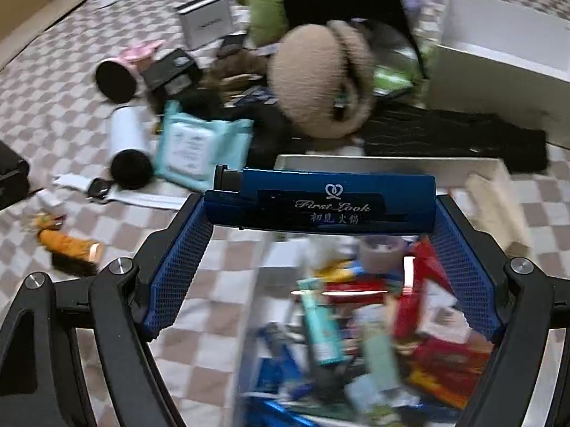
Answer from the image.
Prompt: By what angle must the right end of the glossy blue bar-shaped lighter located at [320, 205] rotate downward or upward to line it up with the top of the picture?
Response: turn it 3° upward

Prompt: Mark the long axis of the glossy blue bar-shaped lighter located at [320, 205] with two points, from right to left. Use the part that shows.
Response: [436, 206] and [203, 196]

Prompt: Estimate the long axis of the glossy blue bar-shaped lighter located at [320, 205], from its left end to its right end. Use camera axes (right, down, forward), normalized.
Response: x=0.99, y=0.06, z=-0.11

